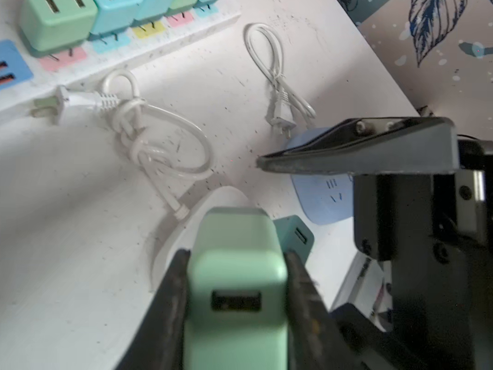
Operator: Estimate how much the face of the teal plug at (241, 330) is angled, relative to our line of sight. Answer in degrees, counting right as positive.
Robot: 1
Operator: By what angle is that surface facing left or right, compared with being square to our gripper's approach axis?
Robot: Left by 1 degree.
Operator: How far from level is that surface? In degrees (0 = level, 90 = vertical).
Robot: 43 degrees.
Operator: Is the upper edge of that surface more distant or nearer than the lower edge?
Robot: Nearer.
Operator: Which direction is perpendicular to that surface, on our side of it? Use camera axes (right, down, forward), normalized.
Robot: (0.03, 0.21, -0.98)
